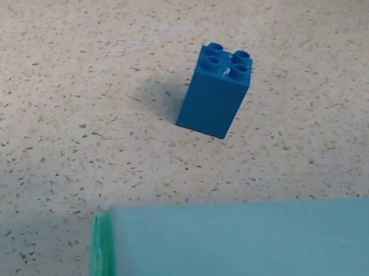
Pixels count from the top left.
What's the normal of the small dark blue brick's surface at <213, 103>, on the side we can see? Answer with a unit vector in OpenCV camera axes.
x=-0.14, y=0.59, z=-0.79
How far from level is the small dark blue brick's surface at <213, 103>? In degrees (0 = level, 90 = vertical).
89°.
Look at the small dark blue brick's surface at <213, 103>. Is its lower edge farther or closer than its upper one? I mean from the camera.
Farther.
